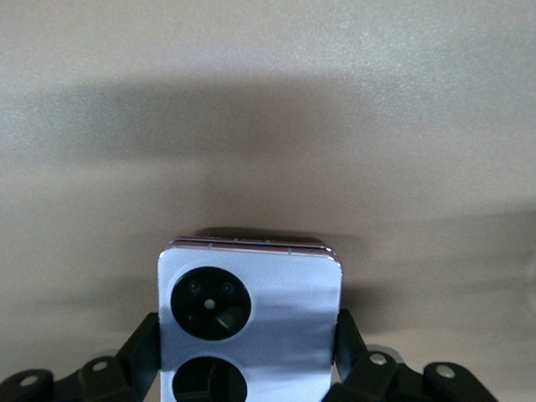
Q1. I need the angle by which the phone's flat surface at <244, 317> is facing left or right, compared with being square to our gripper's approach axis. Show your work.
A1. Normal (right, down, forward): (-0.02, 0.13, -0.99)
Fingers: (0.00, -0.11, 0.99)
Result: Left by 1°.

